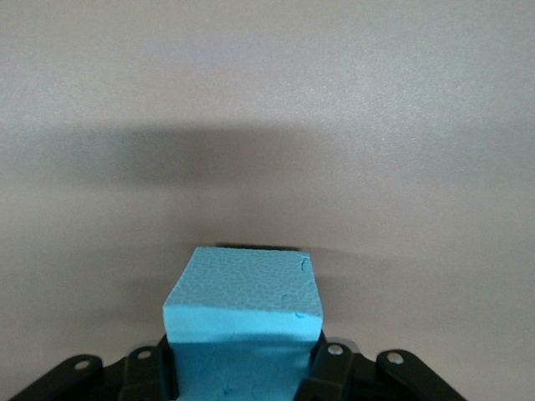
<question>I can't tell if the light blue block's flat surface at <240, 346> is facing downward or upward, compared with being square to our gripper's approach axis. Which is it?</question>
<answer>Down.</answer>
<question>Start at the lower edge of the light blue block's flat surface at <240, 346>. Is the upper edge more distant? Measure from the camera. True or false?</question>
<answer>False.</answer>
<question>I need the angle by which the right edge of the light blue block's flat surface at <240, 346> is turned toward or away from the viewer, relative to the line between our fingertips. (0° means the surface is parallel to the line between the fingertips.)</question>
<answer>2° toward.</answer>
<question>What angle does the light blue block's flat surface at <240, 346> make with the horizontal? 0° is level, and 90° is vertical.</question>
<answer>2°.</answer>
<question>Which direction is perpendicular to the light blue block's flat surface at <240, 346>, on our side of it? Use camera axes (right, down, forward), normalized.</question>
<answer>(-0.03, 0.25, -0.97)</answer>
